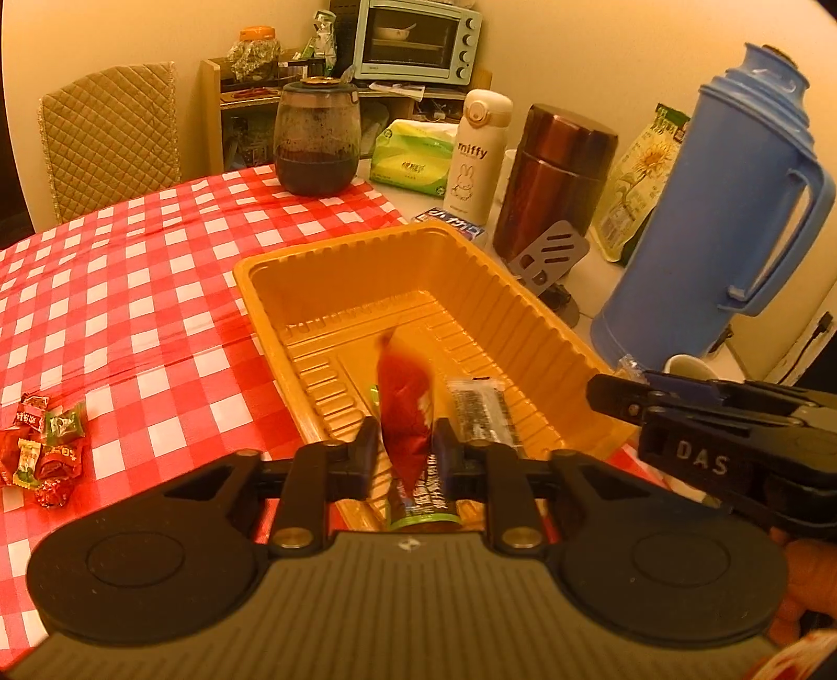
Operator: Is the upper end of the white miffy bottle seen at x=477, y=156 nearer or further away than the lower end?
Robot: nearer
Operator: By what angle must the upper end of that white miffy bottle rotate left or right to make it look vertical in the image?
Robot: turn it 12° left
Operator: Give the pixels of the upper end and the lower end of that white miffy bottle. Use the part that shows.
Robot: x=490, y=90 and x=463, y=222
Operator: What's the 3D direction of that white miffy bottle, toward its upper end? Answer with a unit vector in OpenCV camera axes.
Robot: x=0.13, y=-0.70, z=-0.70
